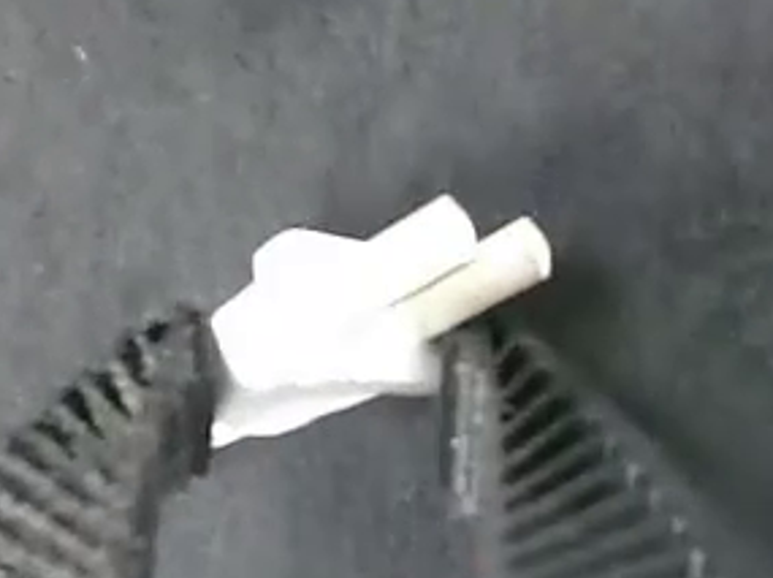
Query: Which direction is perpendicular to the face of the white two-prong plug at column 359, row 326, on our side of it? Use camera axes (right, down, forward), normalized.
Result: [-0.02, 0.08, -1.00]
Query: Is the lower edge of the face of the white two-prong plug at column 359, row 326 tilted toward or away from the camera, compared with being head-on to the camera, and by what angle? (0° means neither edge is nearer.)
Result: Away from the camera by 6°
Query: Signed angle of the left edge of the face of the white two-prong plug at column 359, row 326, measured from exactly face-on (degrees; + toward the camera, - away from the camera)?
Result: -2
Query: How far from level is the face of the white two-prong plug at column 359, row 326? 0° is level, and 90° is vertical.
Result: 18°
